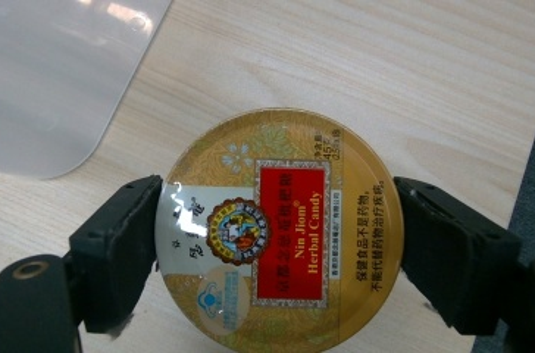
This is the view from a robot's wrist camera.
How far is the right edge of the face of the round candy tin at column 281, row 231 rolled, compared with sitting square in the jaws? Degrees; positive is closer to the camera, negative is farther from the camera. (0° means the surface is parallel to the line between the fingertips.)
0
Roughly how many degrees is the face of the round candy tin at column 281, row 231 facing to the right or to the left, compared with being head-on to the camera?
right by 7°
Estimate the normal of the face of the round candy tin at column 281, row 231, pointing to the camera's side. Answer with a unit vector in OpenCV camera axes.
[0.08, -0.08, -0.99]
